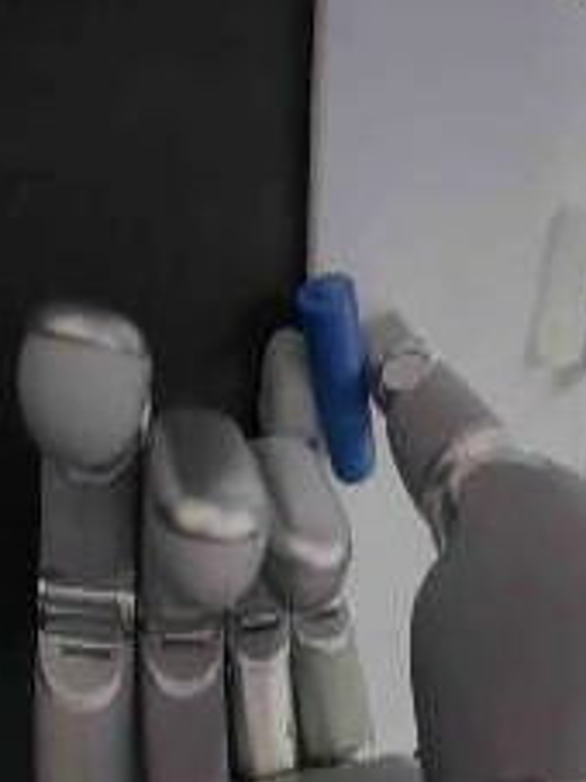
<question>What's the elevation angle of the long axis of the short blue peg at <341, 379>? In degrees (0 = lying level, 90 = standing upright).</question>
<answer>1 deg</answer>
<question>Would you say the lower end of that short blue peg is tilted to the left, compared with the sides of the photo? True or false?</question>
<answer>false</answer>
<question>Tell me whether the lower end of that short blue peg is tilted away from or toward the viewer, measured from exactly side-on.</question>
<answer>away</answer>
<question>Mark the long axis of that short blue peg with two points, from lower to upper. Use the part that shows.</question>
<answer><357, 484> and <325, 273></answer>
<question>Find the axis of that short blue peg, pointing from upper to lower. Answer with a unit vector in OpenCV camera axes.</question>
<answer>x=0.22, y=0.79, z=0.57</answer>
